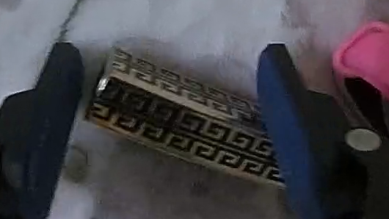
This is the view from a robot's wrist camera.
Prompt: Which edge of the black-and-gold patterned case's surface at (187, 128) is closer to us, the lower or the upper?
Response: the upper edge

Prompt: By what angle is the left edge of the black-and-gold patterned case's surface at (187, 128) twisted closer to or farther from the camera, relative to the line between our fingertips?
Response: 3° closer to the camera

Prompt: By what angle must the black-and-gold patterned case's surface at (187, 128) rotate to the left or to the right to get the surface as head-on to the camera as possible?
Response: turn it 8° to the left

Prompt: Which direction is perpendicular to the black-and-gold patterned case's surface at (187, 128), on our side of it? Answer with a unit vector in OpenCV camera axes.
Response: [0.13, 0.51, -0.85]

